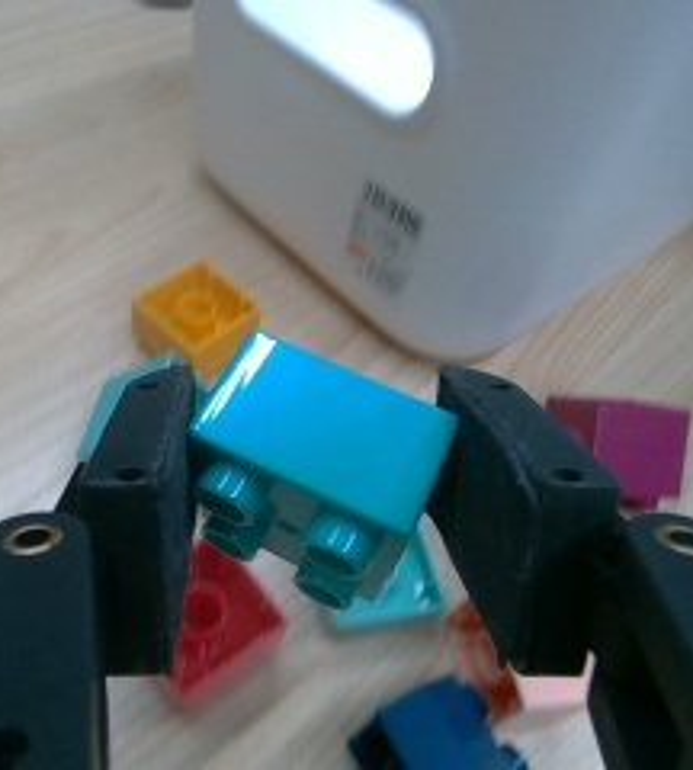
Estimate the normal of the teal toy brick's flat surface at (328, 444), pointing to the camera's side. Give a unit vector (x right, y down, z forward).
x=0.15, y=-0.54, z=-0.83
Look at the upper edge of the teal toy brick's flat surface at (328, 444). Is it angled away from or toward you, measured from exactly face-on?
away from me
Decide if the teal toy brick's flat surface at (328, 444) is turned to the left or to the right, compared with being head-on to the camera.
to the right
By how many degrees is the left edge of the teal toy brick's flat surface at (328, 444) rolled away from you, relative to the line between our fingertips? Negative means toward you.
-2
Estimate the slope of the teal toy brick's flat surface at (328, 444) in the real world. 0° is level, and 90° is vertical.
6 deg
